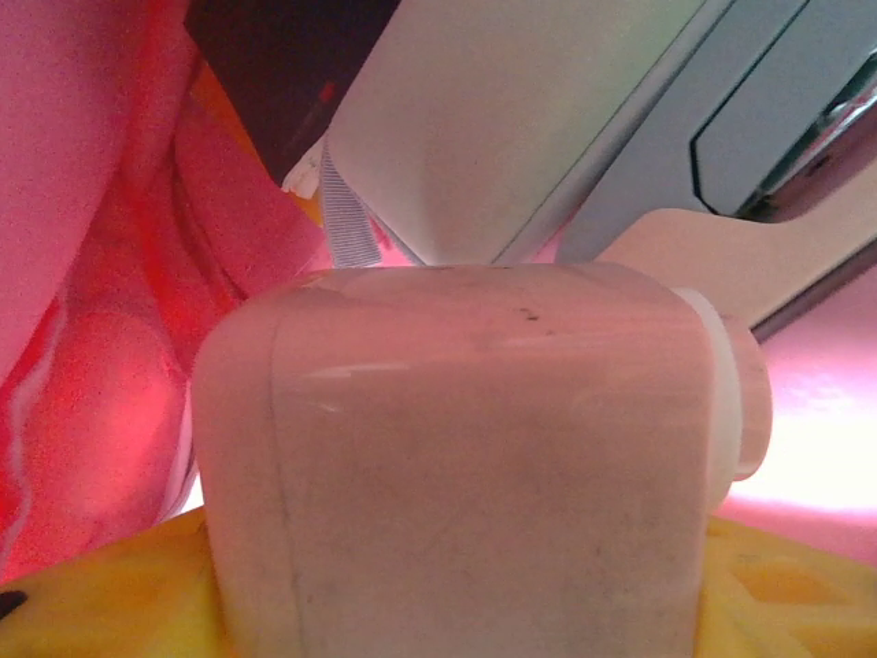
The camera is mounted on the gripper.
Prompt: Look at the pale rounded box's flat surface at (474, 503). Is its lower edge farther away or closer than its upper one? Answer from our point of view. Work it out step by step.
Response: Normal (right, down, forward): x=0.00, y=0.20, z=-0.98
Result: farther away

